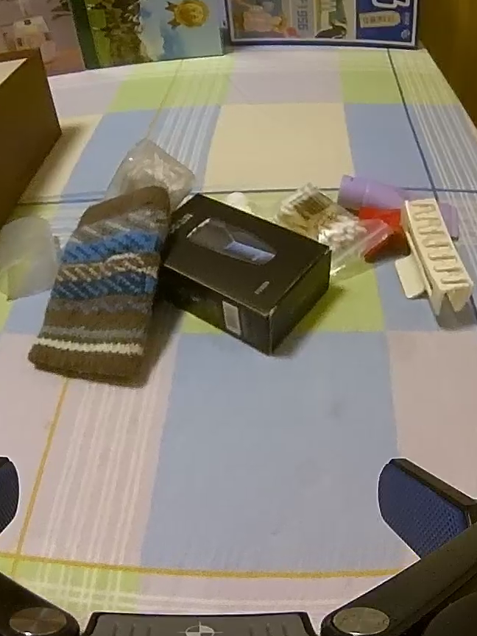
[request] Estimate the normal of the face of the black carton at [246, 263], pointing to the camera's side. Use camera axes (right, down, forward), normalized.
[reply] [-0.05, -0.66, -0.75]
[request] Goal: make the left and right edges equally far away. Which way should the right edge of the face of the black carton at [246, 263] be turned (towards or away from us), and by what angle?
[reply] turn it 4 deg away from us
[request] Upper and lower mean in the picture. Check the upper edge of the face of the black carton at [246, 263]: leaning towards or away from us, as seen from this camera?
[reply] away
